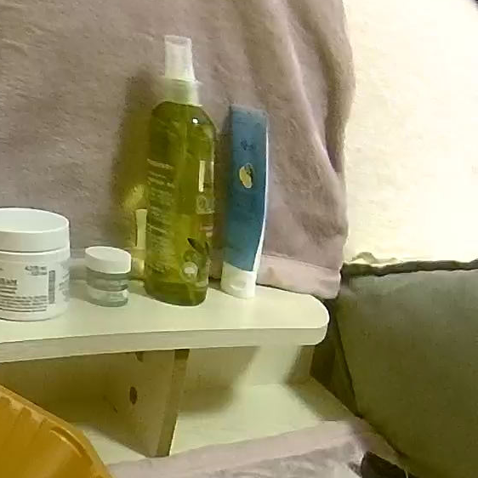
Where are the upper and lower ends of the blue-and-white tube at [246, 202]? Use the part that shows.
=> [248, 107] and [236, 296]
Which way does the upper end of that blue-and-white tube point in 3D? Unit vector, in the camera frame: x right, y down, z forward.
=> (0.16, -0.98, -0.12)
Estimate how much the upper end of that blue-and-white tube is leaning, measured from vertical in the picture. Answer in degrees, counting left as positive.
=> -4
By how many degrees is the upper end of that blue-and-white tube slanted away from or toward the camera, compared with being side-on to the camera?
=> 4 deg toward.
